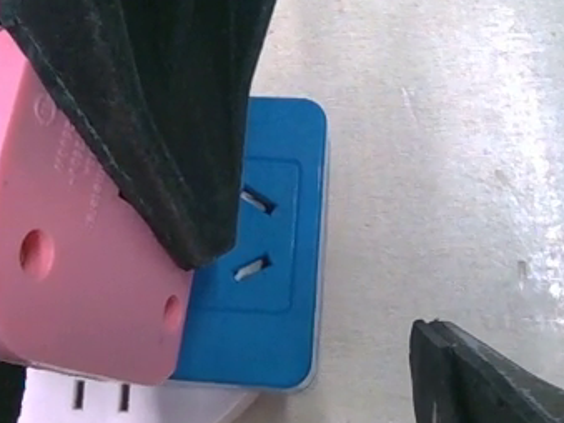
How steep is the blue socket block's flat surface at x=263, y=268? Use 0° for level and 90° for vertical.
1 degree.
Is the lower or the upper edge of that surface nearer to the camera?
Lower.
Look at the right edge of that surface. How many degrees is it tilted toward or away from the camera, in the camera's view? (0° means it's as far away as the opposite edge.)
Toward by 7 degrees.
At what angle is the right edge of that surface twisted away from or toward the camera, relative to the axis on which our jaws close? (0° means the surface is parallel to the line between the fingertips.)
Toward by 7 degrees.
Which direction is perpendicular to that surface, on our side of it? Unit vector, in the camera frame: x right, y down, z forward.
(-0.09, -0.26, -0.96)
